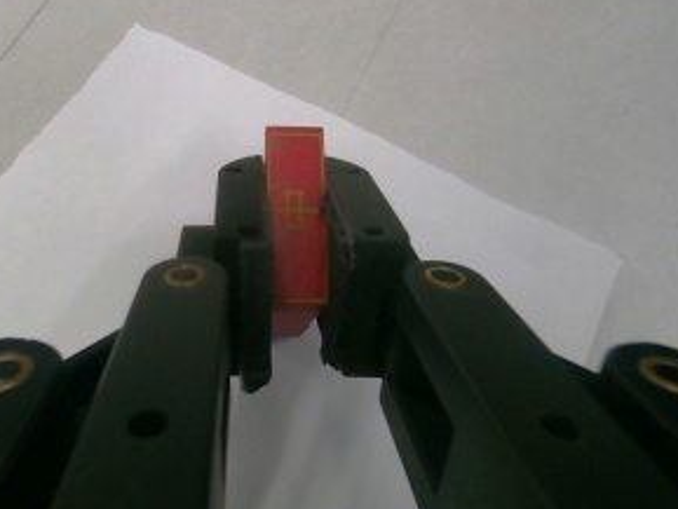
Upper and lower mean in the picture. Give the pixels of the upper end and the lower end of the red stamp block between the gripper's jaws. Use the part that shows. <292, 124> and <304, 336>
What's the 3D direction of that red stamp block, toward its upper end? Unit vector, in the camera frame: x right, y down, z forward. x=-0.07, y=-0.98, z=0.16
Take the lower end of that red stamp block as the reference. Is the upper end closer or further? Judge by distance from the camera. Further.
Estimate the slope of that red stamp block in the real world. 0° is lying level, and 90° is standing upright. 6 deg.
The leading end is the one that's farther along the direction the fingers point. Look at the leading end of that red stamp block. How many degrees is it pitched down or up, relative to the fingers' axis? 62 deg up.
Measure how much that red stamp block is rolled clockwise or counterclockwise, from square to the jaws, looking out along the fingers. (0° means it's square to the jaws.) 3 deg counterclockwise.
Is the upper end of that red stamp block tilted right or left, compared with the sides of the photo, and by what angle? 3 deg left.
